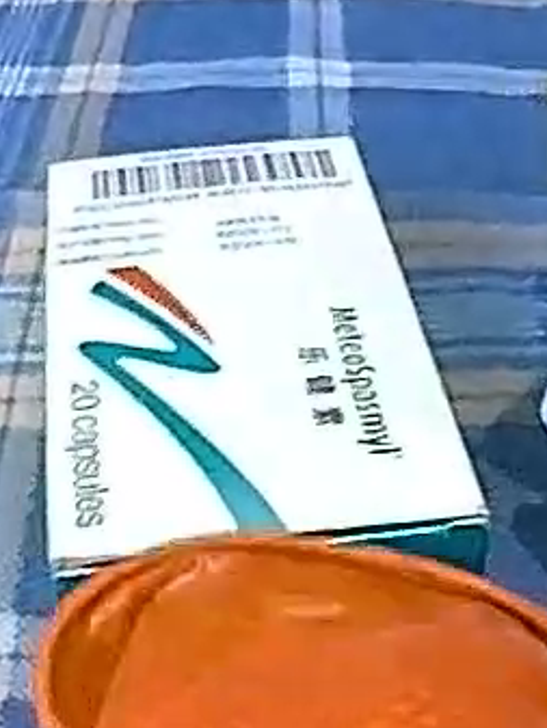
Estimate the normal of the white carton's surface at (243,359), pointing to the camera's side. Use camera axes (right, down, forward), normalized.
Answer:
(-0.02, -0.78, -0.62)
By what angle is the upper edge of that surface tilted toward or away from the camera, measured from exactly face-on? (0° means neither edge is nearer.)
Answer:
52° away from the camera
